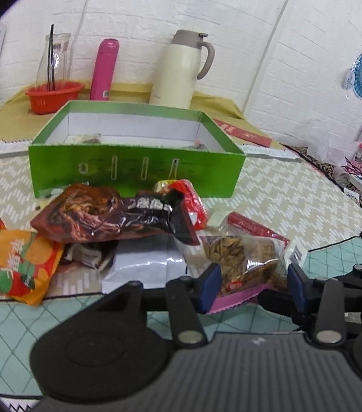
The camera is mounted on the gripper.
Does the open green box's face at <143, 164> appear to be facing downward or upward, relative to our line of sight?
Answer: Down.
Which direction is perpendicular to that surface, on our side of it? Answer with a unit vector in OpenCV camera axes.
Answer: [0.22, 0.61, -0.76]
